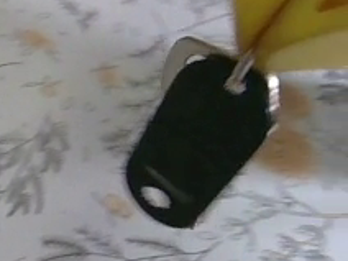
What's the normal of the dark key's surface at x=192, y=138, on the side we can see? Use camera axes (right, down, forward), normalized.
x=-0.49, y=0.27, z=-0.83
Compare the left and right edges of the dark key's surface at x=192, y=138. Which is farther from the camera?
Left.
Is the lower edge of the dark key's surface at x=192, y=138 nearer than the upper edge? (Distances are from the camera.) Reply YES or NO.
NO
